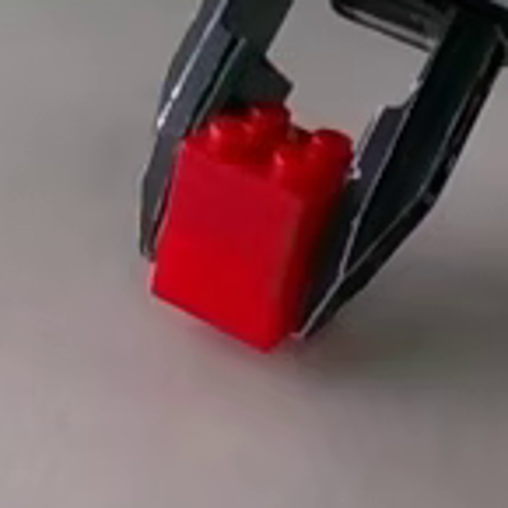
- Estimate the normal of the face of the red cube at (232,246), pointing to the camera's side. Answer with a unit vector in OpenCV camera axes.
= x=-0.47, y=0.37, z=-0.80
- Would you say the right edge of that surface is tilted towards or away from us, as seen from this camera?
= Towards.
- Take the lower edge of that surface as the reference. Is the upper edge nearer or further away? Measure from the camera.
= Nearer.
